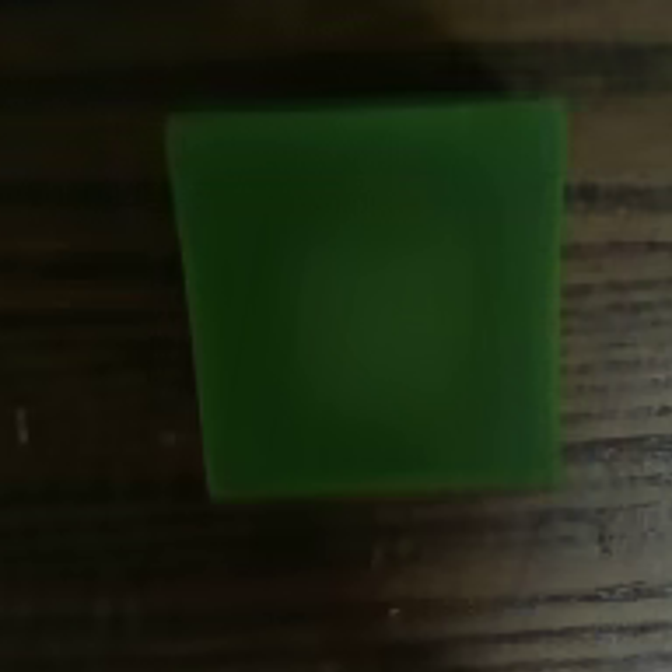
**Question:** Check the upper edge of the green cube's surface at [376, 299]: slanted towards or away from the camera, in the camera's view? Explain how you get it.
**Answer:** Normal (right, down, forward): (-0.02, 0.21, -0.98)
Result: Towards the camera.

